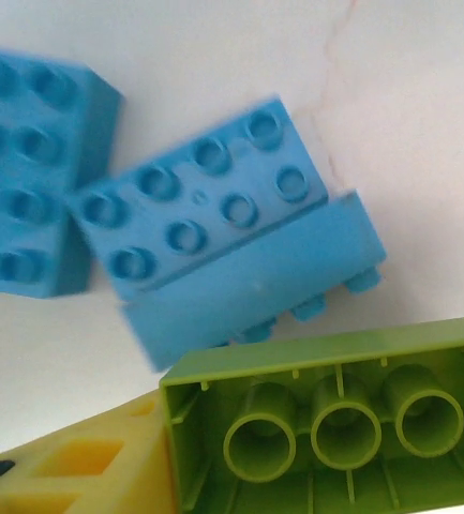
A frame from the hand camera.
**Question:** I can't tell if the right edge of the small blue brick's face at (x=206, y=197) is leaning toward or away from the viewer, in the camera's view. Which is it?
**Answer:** toward

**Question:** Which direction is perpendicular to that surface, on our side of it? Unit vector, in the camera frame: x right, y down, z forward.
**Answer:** [-0.20, 0.01, -0.98]

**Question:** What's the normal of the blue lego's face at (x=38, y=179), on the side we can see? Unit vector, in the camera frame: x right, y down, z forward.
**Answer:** [-0.22, 0.01, -0.98]

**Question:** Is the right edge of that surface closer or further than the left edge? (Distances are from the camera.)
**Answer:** closer

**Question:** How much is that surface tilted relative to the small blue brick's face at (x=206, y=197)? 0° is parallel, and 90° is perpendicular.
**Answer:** 1°

